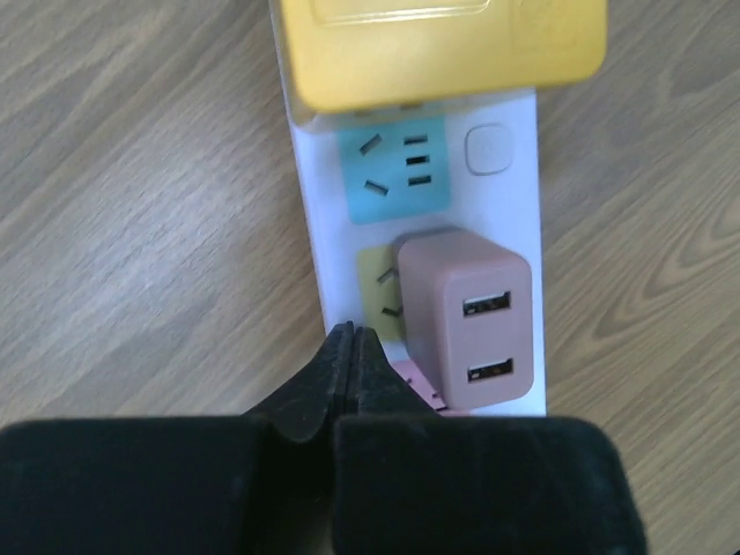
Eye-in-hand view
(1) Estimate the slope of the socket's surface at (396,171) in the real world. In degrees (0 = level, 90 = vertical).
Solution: 3 degrees
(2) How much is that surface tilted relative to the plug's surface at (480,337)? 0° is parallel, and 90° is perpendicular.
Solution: 3 degrees
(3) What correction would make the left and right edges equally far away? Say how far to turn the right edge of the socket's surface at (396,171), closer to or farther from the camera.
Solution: turn it closer to the camera by 14 degrees
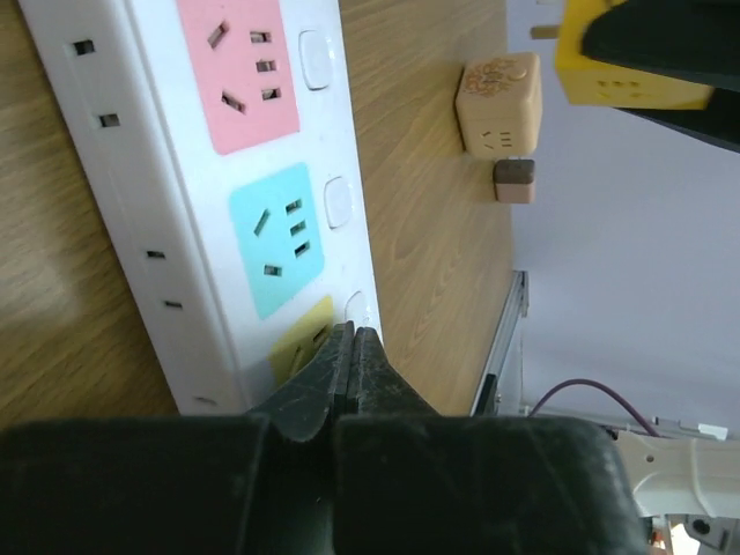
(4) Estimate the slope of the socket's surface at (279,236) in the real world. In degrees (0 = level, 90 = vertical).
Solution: 1 degree
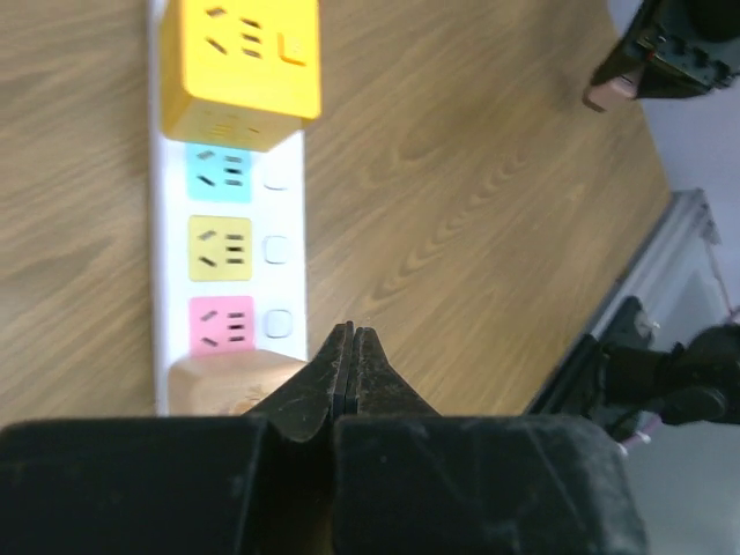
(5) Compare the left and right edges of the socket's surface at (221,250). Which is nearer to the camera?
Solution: left
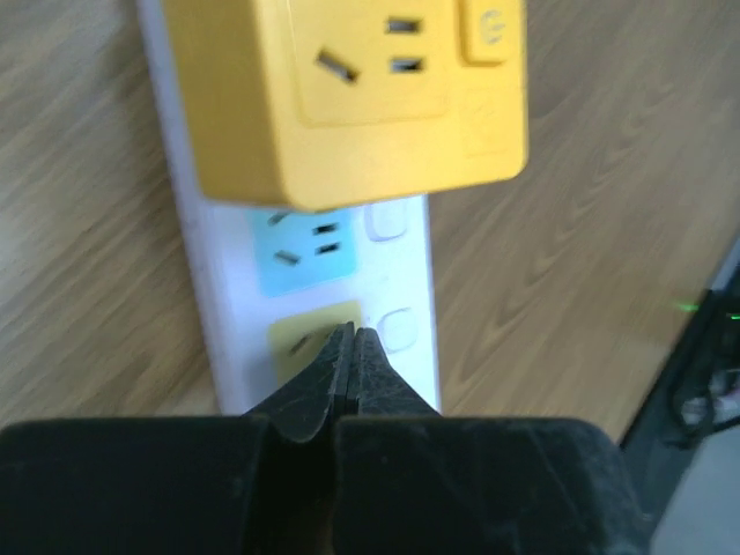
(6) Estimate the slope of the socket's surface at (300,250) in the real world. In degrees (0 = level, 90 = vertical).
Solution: 2 degrees
